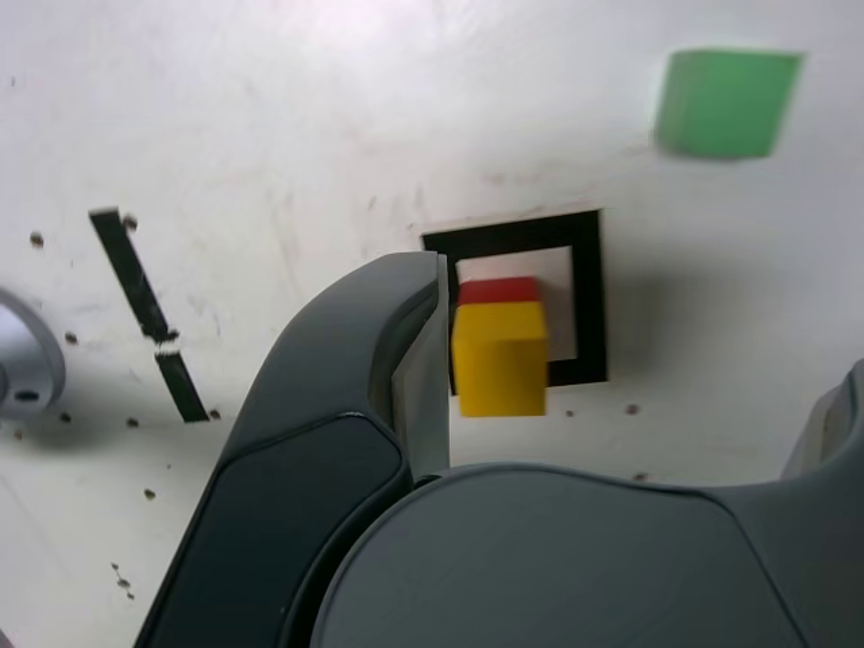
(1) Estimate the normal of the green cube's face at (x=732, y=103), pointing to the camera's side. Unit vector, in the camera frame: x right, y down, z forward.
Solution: [-0.26, 0.46, -0.85]
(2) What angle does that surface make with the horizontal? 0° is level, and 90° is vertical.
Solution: 10 degrees
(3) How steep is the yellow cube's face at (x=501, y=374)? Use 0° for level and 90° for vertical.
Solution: 1 degree
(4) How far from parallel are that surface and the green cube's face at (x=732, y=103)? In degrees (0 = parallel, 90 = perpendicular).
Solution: 11 degrees
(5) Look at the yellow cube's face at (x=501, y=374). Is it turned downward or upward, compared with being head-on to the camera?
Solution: down
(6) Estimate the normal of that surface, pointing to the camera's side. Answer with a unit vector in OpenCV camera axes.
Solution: [-0.07, 0.42, -0.90]
